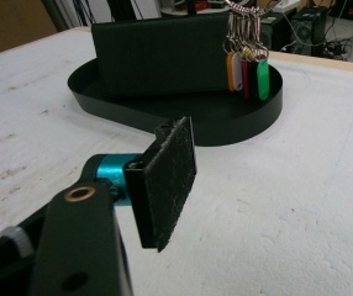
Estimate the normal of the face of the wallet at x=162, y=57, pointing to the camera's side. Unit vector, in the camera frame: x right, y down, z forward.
[-0.31, 0.24, -0.92]

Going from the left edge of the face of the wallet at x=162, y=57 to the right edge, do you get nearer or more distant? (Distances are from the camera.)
nearer

